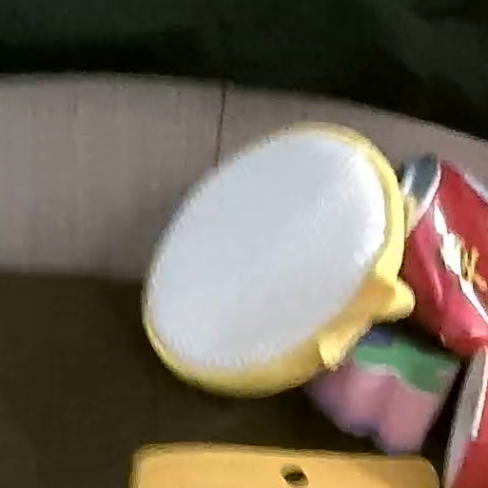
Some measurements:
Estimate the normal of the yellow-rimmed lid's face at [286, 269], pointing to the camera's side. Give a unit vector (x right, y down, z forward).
[-0.65, -0.31, -0.70]

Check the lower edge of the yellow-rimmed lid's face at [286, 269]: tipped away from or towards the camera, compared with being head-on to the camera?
towards the camera

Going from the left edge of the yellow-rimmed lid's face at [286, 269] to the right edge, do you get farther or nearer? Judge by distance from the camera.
nearer

